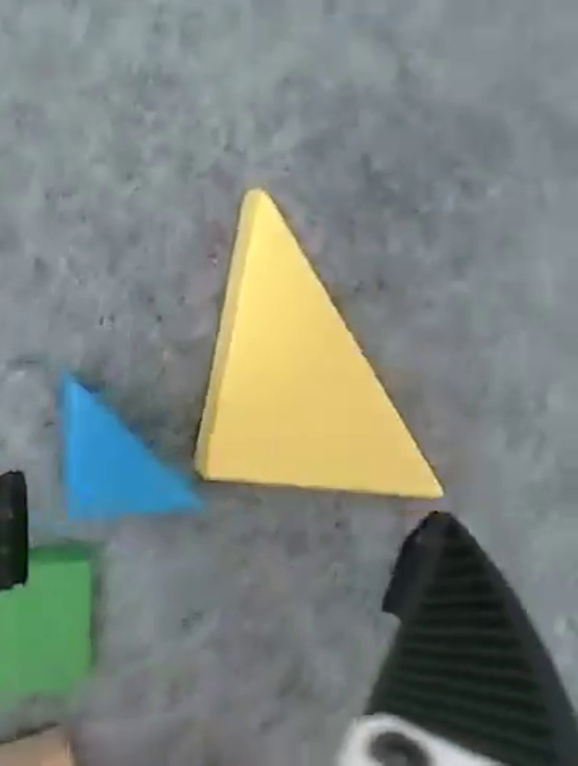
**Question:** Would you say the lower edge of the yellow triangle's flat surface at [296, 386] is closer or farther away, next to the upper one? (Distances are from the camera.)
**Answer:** farther away

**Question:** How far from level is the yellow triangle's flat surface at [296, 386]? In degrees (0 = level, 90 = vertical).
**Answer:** 1 degree

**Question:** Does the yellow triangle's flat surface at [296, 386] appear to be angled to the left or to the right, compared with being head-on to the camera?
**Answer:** right

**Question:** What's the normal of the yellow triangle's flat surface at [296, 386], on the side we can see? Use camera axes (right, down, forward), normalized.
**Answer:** x=0.48, y=0.21, z=-0.85

